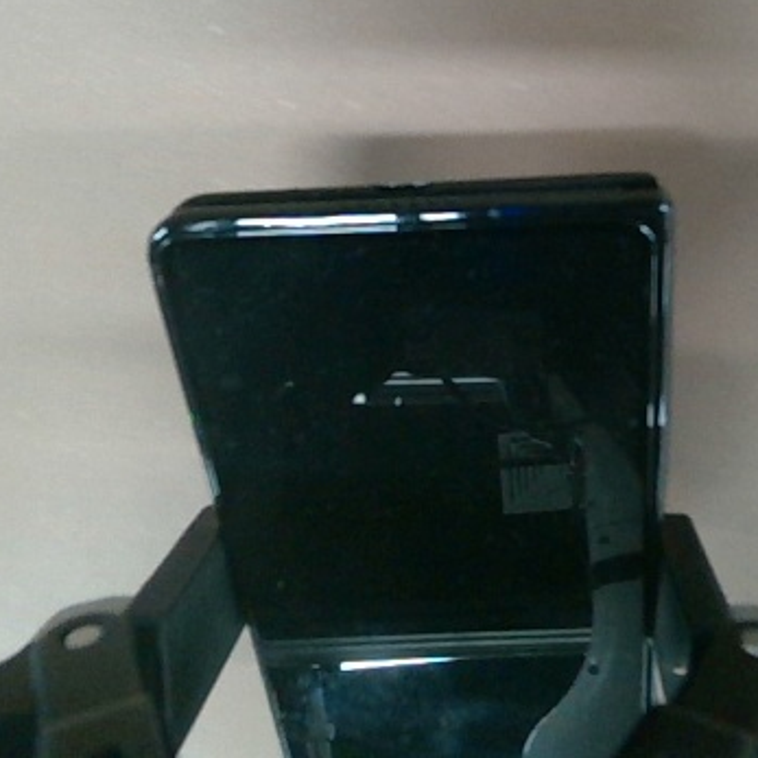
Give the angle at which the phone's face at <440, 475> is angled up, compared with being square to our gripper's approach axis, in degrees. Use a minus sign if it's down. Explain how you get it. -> Normal (right, down, forward): x=-0.16, y=0.54, z=-0.83
Fingers: x=0.14, y=-0.28, z=0.95
Result: -16
